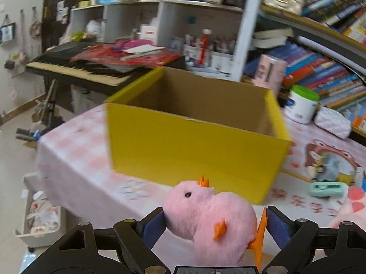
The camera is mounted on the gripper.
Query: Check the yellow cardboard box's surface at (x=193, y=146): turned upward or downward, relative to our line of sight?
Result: down
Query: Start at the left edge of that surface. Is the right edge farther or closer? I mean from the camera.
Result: closer
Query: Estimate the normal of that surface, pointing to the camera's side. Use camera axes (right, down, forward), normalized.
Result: (-0.23, 0.51, -0.83)
